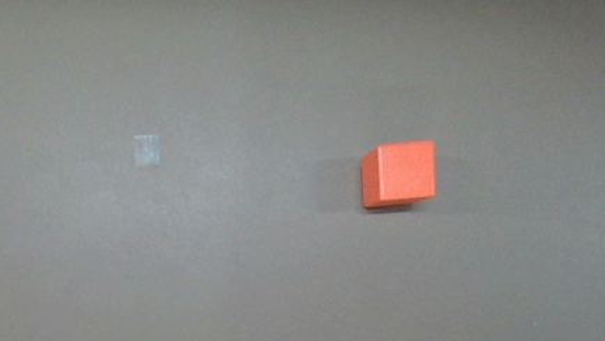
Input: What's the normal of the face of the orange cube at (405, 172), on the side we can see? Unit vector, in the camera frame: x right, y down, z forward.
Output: (0.13, -0.14, -0.98)
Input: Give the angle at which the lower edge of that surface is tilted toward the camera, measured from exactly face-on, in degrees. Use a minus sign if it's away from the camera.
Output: 7
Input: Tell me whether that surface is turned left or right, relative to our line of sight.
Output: right
